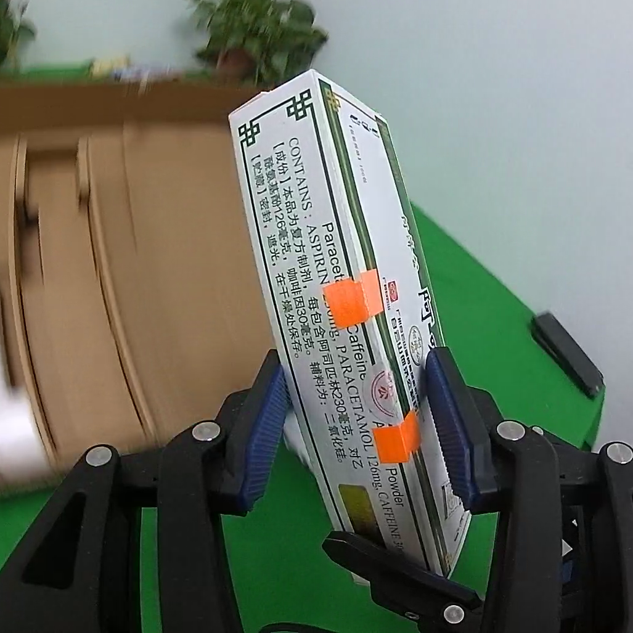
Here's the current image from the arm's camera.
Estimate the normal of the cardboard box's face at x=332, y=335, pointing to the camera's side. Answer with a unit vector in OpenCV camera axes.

[-0.53, 0.18, -0.83]

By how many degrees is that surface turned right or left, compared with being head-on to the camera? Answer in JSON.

{"direction": "left", "degrees": 30}

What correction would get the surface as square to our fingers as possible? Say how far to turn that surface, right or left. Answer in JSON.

{"turn": "right", "degrees": 27}

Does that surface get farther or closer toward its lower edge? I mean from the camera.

Farther.

